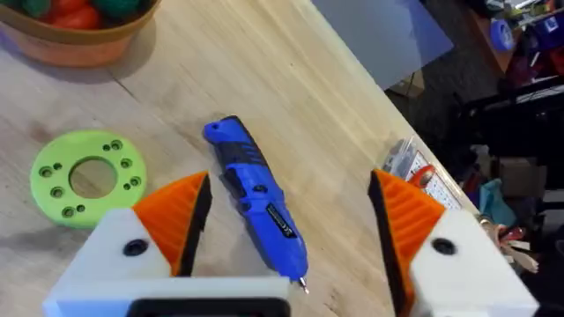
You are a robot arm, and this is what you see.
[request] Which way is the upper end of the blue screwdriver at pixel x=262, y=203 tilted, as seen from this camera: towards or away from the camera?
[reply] towards
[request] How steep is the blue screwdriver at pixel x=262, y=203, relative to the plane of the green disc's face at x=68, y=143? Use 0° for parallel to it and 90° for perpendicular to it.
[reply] 0 degrees
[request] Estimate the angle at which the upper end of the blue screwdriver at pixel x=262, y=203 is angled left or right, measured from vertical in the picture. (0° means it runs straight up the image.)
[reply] 25 degrees left
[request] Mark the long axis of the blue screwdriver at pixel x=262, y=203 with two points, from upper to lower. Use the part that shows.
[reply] x=222, y=117 and x=305, y=294
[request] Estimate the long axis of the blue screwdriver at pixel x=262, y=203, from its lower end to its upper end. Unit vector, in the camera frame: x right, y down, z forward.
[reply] [-0.41, -0.91, -0.08]
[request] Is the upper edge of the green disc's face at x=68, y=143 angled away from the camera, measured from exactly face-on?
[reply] yep
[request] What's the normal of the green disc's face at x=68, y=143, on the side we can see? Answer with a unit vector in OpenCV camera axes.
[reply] [0.54, -0.18, -0.82]
